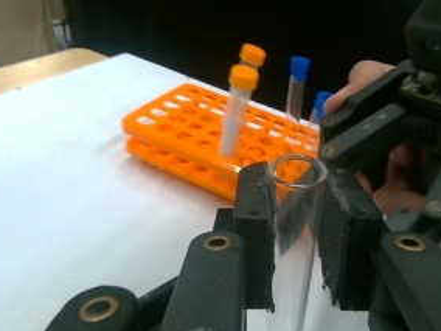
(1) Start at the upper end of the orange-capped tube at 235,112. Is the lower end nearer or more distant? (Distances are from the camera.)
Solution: More distant.
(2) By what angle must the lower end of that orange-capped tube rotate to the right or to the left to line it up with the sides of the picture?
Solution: Turn it right by 13 deg.
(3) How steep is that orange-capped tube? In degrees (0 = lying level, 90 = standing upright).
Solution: 86 deg.
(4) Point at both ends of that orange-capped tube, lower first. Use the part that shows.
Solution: 225,156 and 245,65
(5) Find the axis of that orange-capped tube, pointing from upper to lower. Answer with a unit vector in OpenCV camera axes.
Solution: x=-0.16, y=0.76, z=0.63
